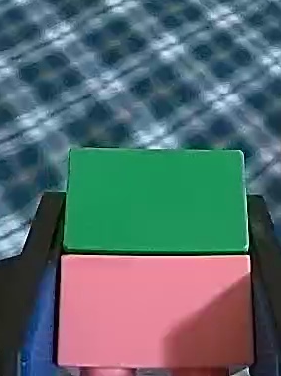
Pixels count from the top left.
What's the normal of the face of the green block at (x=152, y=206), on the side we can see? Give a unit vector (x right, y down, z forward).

(-0.01, -0.39, -0.92)

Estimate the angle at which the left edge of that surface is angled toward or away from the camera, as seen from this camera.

0°

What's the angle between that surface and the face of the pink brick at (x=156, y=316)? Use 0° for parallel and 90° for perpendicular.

10°

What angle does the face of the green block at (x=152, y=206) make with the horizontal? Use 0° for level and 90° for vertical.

8°

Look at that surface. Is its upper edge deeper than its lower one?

Yes

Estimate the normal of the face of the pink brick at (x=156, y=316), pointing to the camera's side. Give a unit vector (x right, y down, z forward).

(0.00, -0.23, -0.97)

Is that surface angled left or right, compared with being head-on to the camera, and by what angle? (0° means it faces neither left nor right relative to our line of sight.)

Right by 1°

